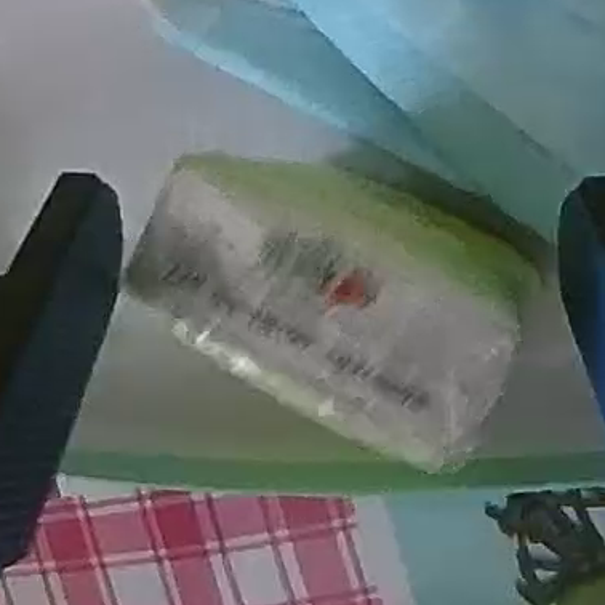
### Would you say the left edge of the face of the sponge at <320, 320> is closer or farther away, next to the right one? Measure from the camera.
farther away

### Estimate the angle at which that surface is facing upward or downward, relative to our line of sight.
7 degrees down

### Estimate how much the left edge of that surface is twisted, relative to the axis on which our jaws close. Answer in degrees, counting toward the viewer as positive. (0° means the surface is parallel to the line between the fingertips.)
-13

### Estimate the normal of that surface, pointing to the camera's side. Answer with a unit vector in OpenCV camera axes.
x=-0.24, y=0.11, z=-0.96

